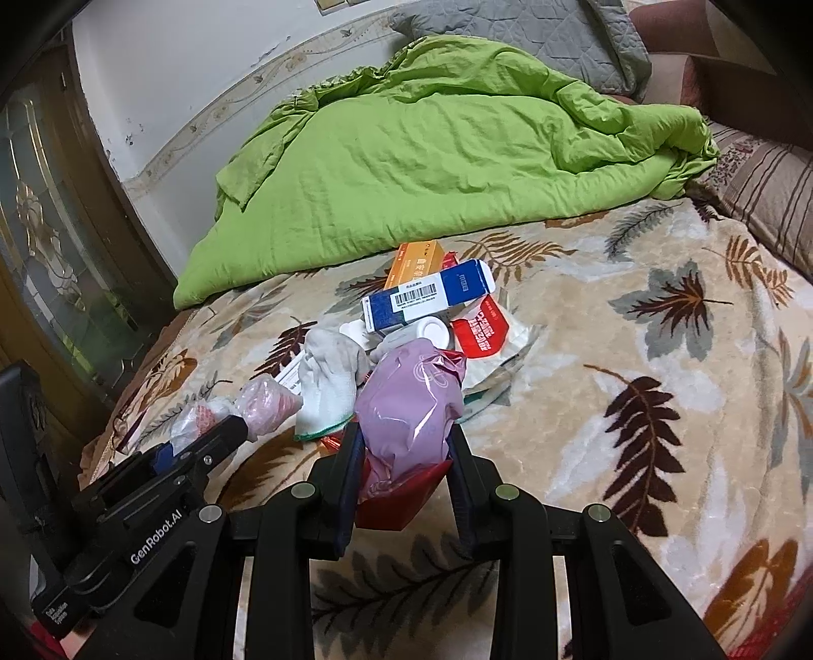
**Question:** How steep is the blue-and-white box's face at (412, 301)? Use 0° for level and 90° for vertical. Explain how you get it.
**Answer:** Normal (right, down, forward): x=-0.33, y=-0.35, z=-0.88
Up: x=-0.30, y=-0.76, z=-0.58
Result: 29 deg

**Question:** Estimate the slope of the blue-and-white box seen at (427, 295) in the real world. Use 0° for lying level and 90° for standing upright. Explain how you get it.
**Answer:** Ends: right (491, 273); left (363, 319)
Axis, left to right (right, down, forward): x=0.92, y=-0.31, z=-0.25
Up: x=-0.30, y=-0.76, z=-0.58
Result: 6 deg

